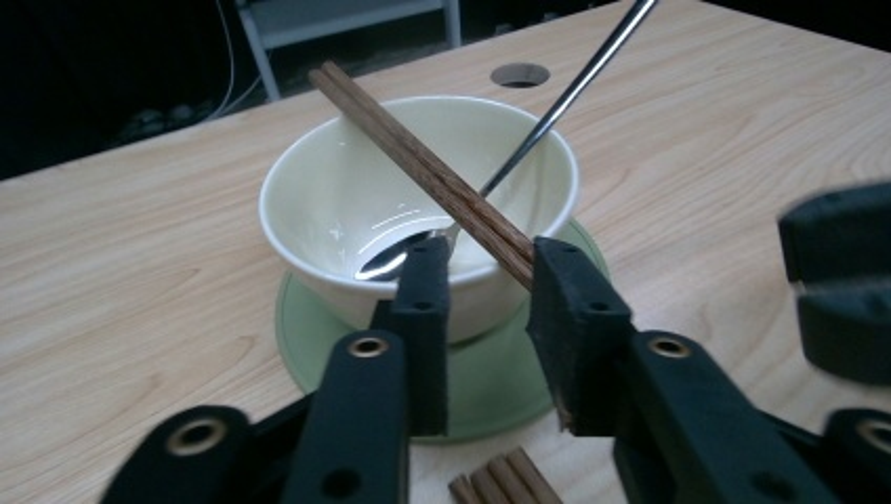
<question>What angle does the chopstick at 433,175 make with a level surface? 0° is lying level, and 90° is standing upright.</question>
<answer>1°</answer>
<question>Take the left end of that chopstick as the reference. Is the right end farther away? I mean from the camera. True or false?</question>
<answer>false</answer>
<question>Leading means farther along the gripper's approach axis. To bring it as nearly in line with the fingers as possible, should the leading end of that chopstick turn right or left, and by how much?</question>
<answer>turn it right by 35°</answer>
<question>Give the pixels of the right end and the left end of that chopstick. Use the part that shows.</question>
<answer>542,276 and 315,66</answer>
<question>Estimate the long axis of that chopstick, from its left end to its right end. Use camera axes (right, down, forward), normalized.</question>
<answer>(0.54, 0.58, -0.61)</answer>
